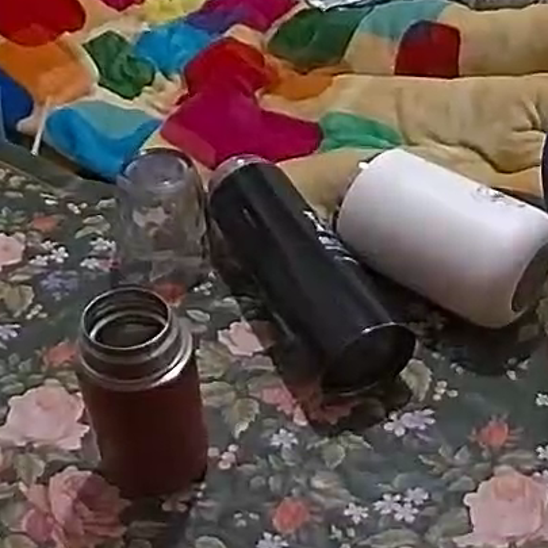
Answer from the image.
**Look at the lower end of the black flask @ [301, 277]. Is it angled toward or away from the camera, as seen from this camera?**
toward

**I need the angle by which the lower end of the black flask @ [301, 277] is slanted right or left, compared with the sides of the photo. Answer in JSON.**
{"direction": "right", "degrees": 36}

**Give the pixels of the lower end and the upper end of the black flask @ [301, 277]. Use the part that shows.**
[382, 385] and [222, 166]

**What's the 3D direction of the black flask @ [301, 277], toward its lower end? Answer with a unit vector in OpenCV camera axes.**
x=0.41, y=0.61, z=-0.68

